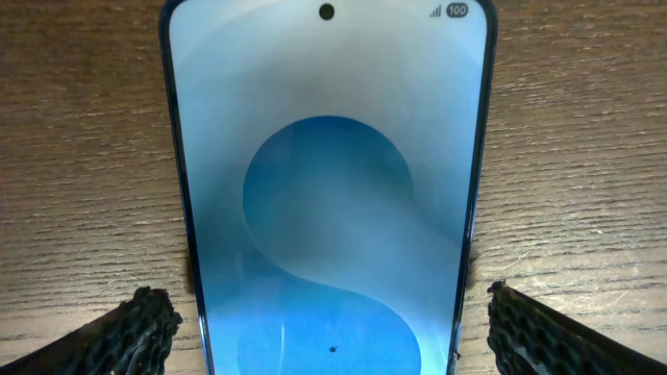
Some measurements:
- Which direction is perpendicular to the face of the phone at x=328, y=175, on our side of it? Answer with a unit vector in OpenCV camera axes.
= x=0.00, y=0.28, z=-0.96
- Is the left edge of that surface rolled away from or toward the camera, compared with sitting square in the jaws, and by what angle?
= 0 degrees
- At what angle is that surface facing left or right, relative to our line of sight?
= Left by 1 degree
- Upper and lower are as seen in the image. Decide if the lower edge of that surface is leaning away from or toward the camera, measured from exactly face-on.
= Away from the camera
